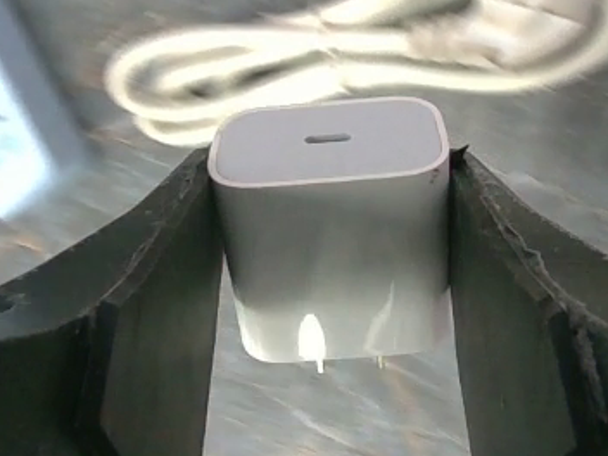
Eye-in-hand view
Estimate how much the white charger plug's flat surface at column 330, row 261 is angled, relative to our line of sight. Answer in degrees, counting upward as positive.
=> -40
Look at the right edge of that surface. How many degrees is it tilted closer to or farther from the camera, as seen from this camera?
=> 0°
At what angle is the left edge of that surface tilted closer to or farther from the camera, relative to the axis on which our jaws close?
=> 1° closer to the camera
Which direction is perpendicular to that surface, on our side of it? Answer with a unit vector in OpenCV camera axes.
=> (-0.03, 0.61, -0.79)
